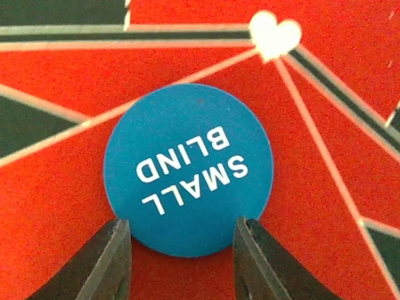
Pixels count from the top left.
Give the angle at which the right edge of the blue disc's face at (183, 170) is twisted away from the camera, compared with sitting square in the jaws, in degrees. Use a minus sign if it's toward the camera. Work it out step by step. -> Normal (right, down, forward): x=0.13, y=0.00, z=-0.99
Line between the fingertips: x=1.00, y=0.00, z=0.06
Result: 4
